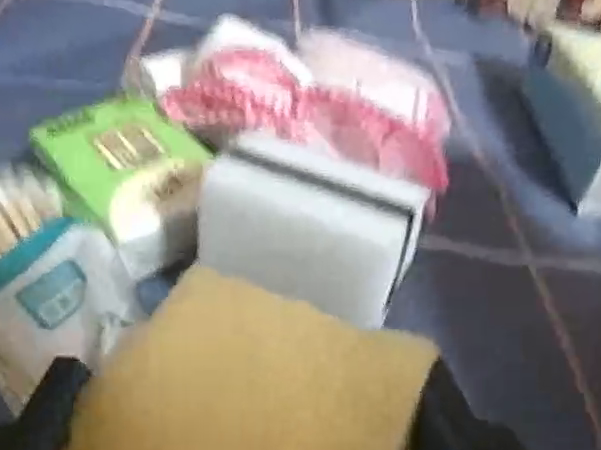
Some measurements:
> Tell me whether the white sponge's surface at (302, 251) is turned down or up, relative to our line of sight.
down
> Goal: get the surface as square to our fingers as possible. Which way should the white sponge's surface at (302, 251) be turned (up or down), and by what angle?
turn it 16 degrees up
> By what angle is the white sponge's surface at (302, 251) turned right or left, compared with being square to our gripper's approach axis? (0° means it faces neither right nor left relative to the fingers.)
19 degrees left
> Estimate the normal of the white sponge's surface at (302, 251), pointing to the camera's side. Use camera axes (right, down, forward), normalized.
x=-0.24, y=0.51, z=-0.83
